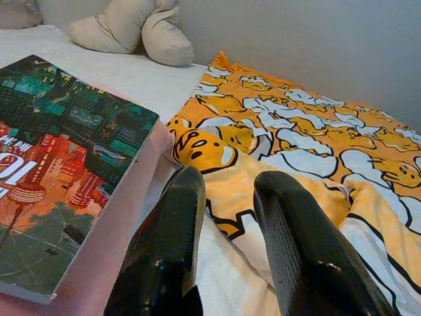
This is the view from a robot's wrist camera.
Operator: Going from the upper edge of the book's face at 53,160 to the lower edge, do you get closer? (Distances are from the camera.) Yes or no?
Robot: Yes.
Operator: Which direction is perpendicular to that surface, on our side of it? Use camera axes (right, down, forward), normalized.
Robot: [0.43, -0.70, -0.56]
